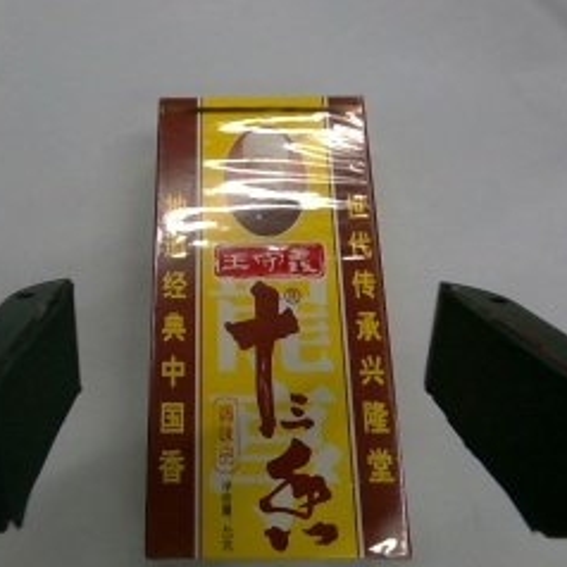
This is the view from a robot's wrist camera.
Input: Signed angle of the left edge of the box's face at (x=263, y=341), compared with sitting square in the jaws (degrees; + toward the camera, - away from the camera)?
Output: -2
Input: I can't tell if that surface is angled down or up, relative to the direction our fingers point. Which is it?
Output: Up
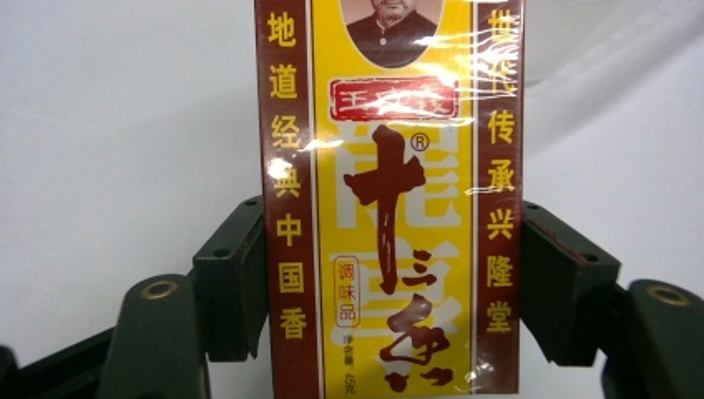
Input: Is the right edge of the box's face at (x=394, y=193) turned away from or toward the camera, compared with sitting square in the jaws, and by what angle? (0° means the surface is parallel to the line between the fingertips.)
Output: 3 deg toward
